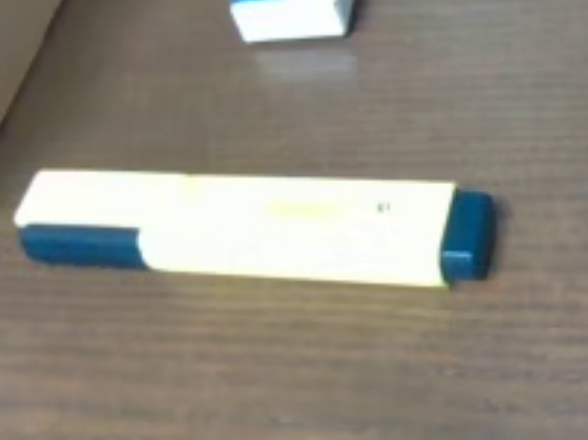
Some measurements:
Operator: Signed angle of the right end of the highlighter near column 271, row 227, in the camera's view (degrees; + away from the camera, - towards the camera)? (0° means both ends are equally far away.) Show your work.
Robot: Ends: right column 495, row 233; left column 16, row 220
Axis, left to right (right, down, forward): [0.91, 0.00, -0.42]
Result: -27
